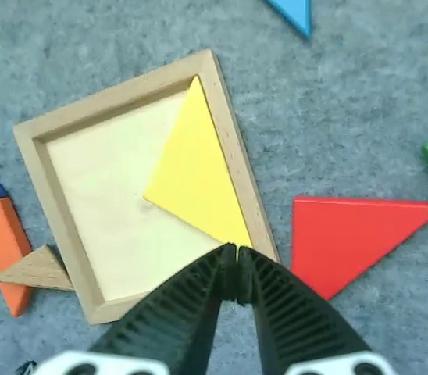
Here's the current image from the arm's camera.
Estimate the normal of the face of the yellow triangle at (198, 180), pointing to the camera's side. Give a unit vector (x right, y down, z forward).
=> x=-0.31, y=0.17, z=-0.94
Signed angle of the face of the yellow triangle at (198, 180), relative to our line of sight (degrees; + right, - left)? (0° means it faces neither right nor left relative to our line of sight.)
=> -21
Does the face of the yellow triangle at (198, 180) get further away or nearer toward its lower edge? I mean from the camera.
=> Further away.
